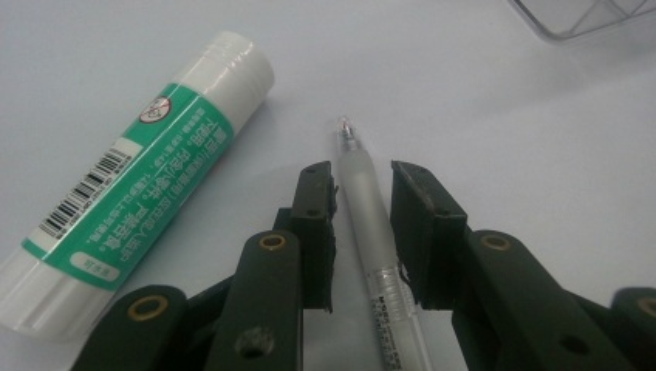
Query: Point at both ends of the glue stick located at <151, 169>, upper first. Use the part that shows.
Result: <256, 46> and <14, 330>
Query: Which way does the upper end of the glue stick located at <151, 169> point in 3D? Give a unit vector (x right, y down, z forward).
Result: [0.47, -0.80, 0.38]
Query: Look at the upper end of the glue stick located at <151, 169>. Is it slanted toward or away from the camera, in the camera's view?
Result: away
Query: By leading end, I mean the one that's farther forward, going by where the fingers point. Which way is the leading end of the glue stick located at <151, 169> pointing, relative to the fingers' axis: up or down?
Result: up
